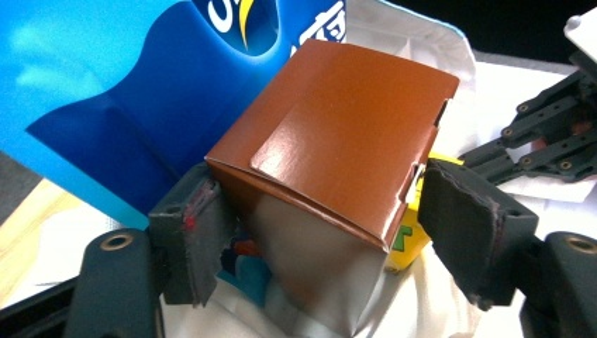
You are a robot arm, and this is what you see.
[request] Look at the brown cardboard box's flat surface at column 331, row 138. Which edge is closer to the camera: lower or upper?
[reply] the lower edge
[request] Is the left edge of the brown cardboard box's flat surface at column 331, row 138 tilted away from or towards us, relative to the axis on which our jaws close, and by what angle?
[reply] away from us by 4 degrees
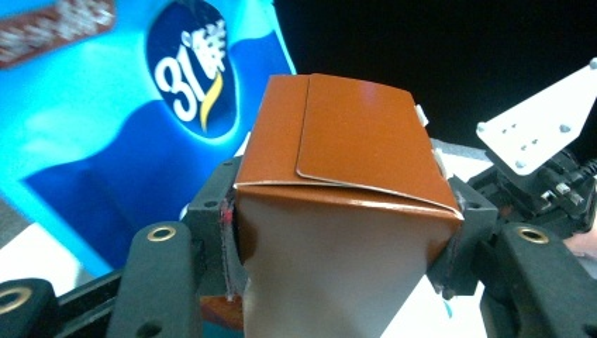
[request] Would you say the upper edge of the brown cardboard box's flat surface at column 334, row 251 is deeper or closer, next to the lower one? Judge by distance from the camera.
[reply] closer
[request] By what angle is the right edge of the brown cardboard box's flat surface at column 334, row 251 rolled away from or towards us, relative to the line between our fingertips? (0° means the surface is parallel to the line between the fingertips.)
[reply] towards us by 3 degrees
